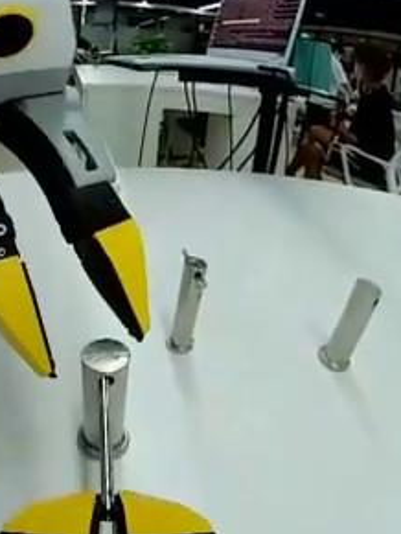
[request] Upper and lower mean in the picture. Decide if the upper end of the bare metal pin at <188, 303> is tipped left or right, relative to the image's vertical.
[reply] right
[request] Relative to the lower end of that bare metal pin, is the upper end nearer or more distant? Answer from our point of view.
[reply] nearer
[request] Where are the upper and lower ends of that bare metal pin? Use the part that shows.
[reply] <198, 254> and <177, 352>
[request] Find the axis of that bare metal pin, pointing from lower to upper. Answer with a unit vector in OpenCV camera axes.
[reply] [0.18, -0.83, -0.52]
